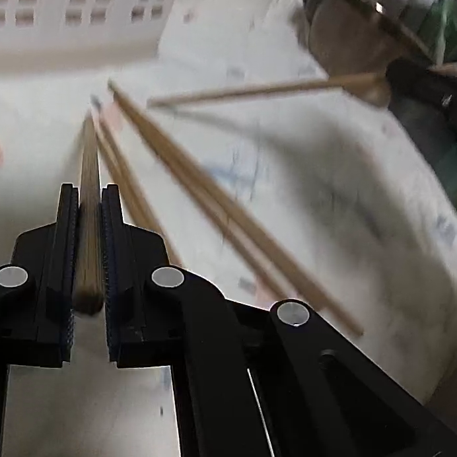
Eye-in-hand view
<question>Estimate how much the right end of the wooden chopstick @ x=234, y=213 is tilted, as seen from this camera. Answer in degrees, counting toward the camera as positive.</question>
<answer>6</answer>
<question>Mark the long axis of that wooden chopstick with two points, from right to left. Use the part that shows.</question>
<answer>x=359, y=337 and x=103, y=87</answer>
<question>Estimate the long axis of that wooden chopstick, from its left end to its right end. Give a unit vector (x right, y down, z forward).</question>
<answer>x=0.71, y=0.70, z=-0.06</answer>
